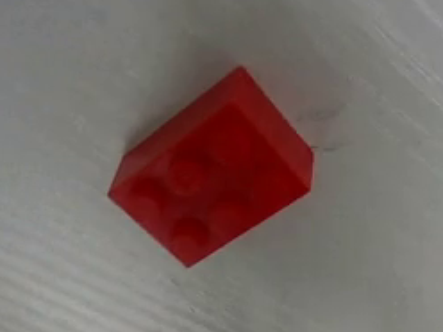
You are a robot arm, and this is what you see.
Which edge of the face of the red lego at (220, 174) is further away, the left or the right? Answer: left
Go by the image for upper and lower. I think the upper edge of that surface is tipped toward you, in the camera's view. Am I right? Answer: yes
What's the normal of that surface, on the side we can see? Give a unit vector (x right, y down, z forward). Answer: x=-0.16, y=0.38, z=-0.91
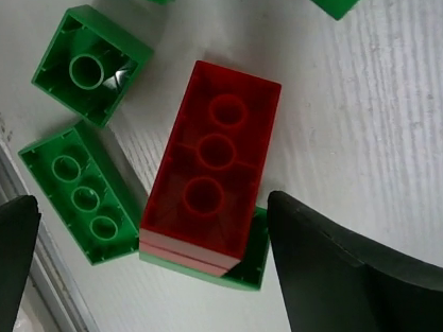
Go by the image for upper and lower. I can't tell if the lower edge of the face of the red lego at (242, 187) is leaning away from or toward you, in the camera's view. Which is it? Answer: toward
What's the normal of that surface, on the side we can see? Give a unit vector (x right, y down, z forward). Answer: x=0.15, y=-0.40, z=-0.90
